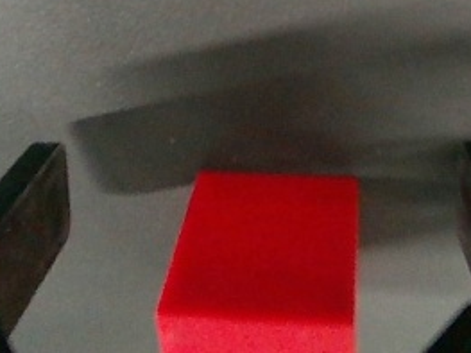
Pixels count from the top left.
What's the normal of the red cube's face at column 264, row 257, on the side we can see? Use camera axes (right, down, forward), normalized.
x=-0.09, y=-0.68, z=-0.73
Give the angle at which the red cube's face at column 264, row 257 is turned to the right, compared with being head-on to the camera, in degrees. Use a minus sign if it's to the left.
-5
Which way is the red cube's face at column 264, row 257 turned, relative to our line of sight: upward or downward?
up
